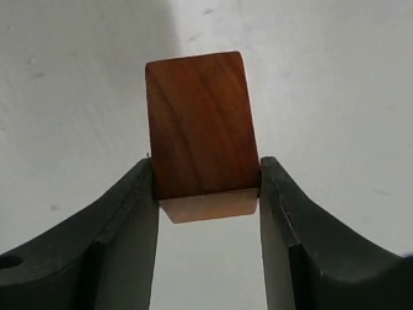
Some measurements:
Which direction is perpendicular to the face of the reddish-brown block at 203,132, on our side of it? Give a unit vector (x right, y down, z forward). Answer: [-0.04, -0.19, -0.98]
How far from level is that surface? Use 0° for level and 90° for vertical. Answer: 38 deg
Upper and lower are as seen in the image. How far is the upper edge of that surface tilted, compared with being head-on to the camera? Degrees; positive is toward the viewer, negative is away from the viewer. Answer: -14
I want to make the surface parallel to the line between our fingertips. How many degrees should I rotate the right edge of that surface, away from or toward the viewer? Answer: turn it 1 deg toward the viewer
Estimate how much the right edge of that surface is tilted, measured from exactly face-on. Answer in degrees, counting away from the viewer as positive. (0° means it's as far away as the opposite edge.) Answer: -3
